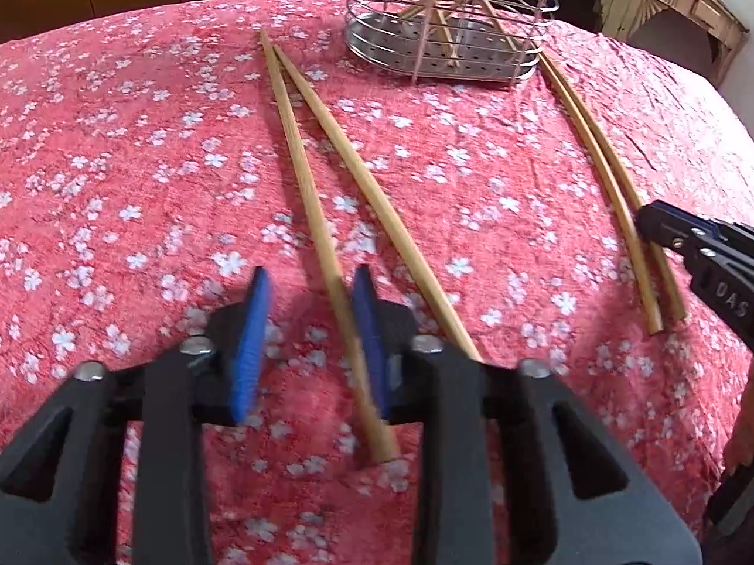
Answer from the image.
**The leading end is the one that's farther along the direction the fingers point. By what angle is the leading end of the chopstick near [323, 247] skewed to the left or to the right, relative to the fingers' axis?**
left by 16°

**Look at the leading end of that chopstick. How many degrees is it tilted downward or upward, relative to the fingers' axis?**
up by 37°

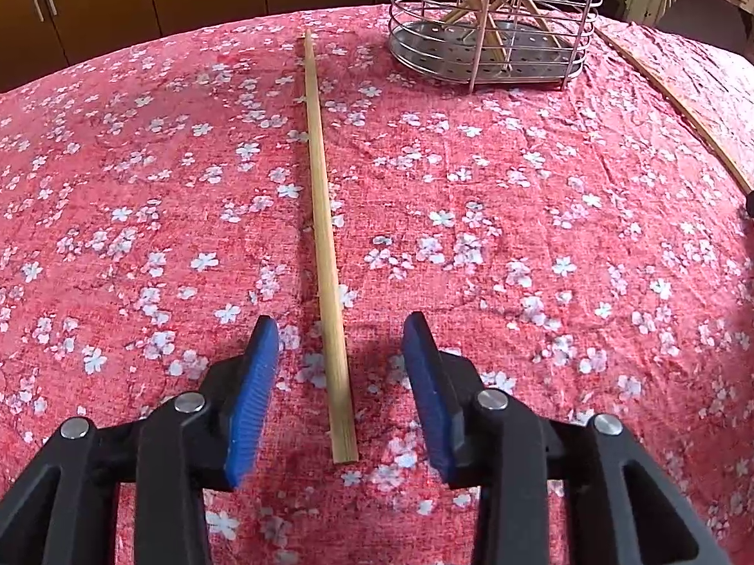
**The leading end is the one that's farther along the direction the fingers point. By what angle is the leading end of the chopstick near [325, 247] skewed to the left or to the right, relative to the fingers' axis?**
left by 7°

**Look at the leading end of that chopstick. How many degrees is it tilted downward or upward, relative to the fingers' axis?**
up by 37°

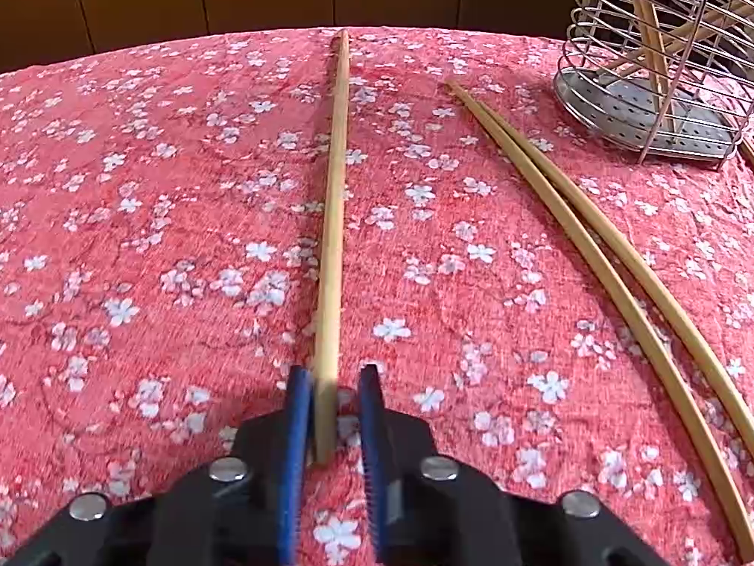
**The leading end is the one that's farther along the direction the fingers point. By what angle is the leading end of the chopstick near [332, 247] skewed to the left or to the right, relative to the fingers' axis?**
right by 3°

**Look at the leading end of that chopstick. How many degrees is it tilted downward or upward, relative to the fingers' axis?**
up by 36°

